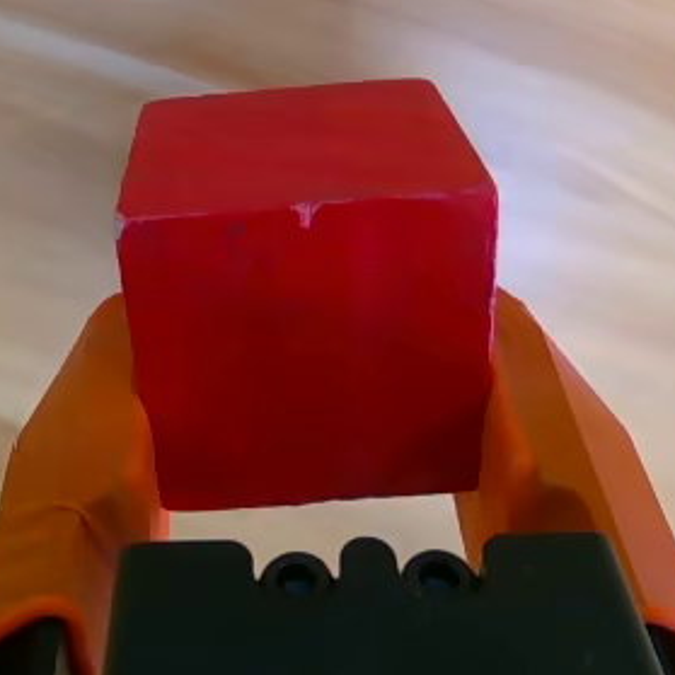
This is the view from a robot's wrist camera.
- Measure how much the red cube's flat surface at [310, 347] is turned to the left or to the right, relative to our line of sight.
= to the right by 5°
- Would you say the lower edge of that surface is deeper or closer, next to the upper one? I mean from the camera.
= deeper
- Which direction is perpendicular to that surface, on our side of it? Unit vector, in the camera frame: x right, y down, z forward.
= [0.10, 0.50, -0.86]
